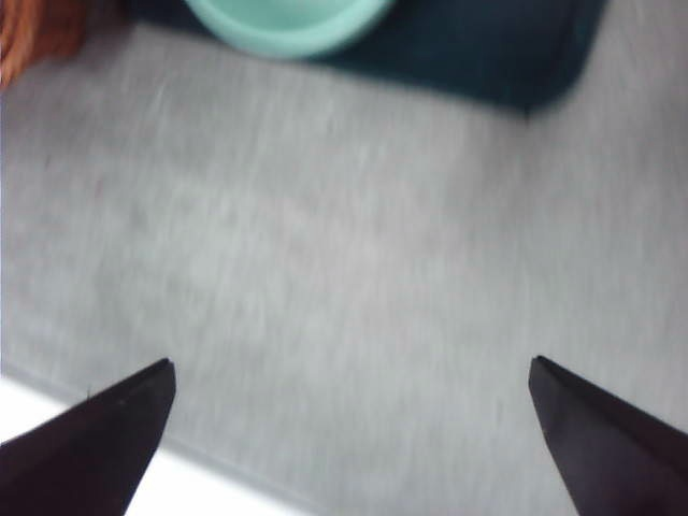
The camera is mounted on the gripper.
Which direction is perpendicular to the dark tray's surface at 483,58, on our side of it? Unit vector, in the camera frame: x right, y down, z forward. [-0.28, 0.10, -0.95]
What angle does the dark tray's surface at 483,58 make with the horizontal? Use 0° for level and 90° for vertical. 1 deg
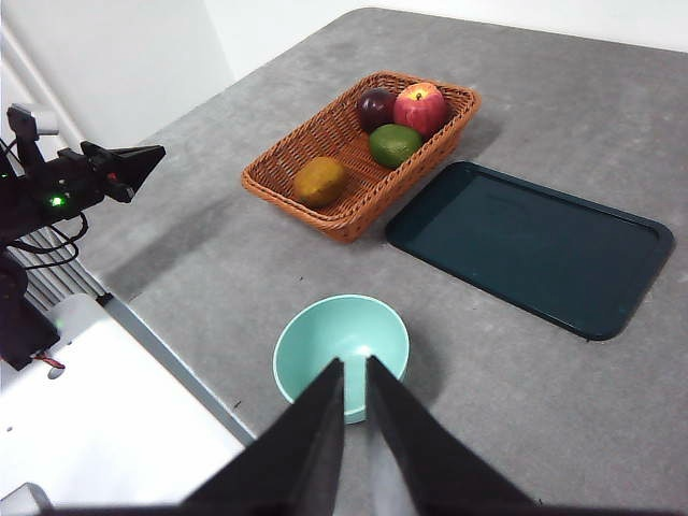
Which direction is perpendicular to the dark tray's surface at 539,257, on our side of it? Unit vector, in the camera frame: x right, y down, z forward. [-0.21, -0.66, -0.72]
